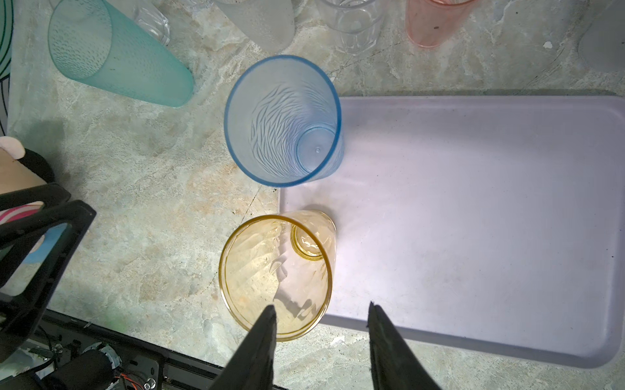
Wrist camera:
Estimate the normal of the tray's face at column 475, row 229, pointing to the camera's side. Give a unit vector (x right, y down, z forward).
[-0.21, 0.05, -0.98]
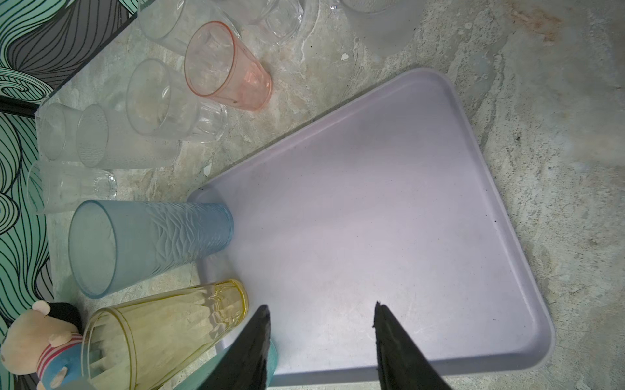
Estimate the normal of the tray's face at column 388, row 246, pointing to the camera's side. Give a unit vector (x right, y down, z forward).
[-0.40, 0.01, -0.92]
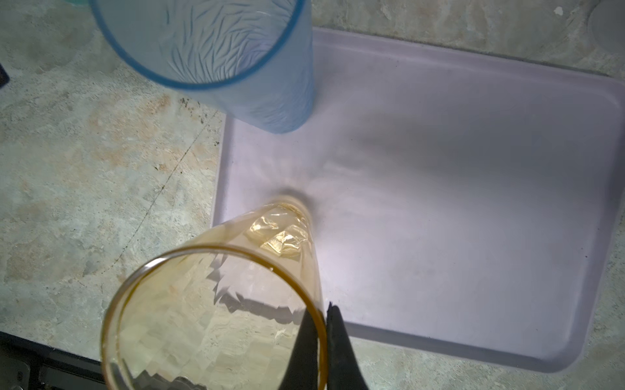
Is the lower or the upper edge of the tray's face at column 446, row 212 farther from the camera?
Lower
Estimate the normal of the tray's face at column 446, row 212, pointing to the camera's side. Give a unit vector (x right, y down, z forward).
[-0.06, 0.09, -0.99]
